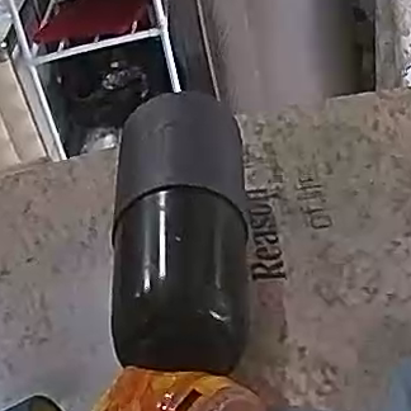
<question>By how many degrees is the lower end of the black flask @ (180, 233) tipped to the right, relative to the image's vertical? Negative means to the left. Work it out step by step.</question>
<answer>Ends: lower (182, 375); upper (180, 92)
Result: 0</answer>
